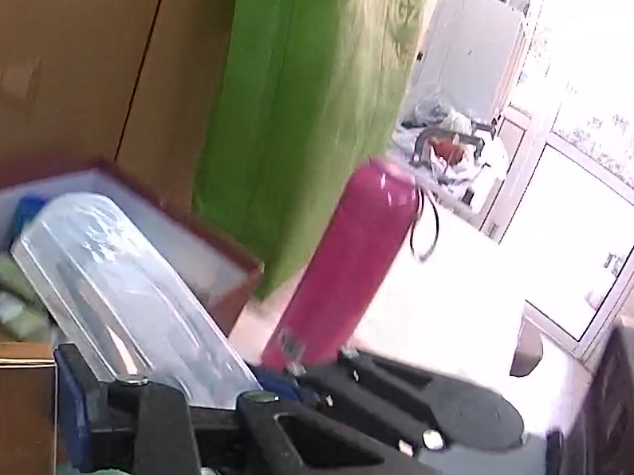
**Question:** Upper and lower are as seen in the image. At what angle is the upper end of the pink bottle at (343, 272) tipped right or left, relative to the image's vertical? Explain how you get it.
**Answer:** Ends: upper (397, 164); lower (280, 377)
Result: 29 deg right

